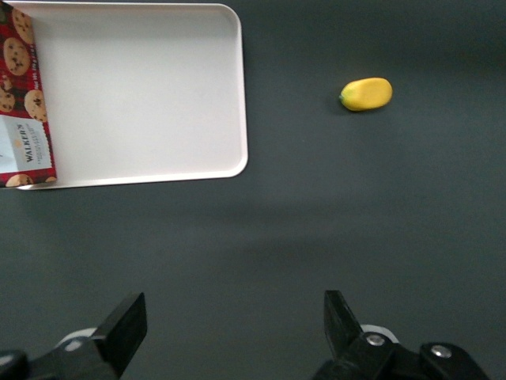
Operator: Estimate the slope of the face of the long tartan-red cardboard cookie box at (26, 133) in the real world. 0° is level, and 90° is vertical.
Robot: 85°
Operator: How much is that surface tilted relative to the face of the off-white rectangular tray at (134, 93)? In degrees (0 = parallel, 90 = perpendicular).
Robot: 85°
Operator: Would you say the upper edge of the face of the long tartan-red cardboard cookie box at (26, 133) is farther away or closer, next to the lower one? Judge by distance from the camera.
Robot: farther away
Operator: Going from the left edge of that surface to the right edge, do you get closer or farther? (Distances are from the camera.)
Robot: farther
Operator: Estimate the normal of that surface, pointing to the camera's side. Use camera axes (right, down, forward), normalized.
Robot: [1.00, -0.10, 0.02]
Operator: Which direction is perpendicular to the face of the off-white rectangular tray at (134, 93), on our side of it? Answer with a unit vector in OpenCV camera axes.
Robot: [0.12, 0.13, -0.98]
